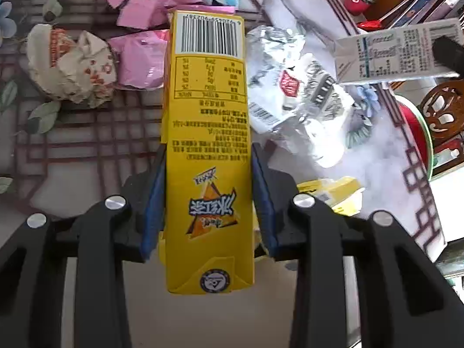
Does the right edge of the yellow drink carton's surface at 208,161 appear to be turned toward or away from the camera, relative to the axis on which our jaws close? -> away from the camera
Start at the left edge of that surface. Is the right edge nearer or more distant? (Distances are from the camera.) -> more distant
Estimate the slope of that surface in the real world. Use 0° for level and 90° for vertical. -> 14°
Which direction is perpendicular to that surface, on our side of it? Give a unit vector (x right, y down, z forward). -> [0.26, -0.05, -0.97]
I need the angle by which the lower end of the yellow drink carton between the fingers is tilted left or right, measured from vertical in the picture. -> 2° right
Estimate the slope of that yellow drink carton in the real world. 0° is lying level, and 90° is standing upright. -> 10°
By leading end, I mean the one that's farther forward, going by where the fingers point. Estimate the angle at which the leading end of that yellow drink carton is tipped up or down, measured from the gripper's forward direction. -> 53° up
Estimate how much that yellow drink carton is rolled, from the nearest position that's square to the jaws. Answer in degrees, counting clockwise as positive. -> -2
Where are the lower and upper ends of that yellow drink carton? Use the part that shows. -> 210,295 and 202,8
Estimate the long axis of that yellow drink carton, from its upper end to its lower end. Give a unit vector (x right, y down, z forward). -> [0.05, 1.00, -0.03]
